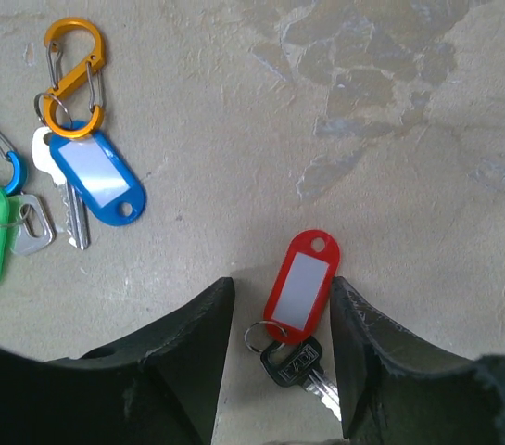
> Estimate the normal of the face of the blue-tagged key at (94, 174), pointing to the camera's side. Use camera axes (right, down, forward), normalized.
x=-0.04, y=-0.02, z=-1.00
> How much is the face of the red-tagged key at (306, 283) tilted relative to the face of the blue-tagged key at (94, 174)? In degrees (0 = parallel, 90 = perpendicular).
4°
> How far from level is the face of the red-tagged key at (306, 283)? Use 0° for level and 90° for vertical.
0°
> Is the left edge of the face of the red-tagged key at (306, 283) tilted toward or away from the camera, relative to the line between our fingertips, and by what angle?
Toward the camera by 1°
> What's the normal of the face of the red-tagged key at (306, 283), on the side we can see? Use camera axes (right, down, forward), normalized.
x=-0.11, y=-0.01, z=-0.99
